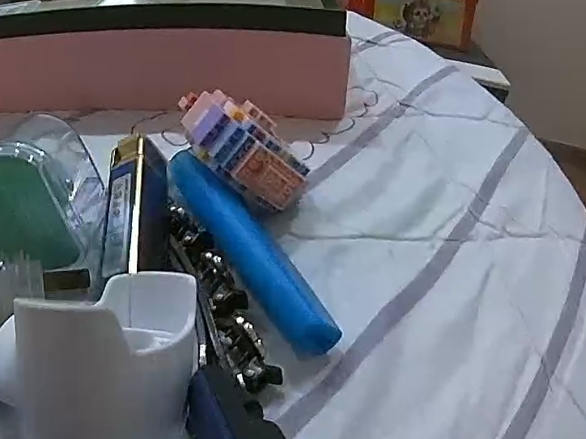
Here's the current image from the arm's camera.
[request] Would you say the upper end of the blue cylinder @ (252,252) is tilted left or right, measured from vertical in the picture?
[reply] Left
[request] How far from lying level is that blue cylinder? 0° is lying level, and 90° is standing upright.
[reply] 2 degrees
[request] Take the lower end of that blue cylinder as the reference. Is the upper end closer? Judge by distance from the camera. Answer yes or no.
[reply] No
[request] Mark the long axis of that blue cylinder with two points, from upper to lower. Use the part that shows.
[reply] (173,157) and (327,351)
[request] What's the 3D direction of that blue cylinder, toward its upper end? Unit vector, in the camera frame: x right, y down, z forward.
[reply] (-0.58, -0.60, 0.55)
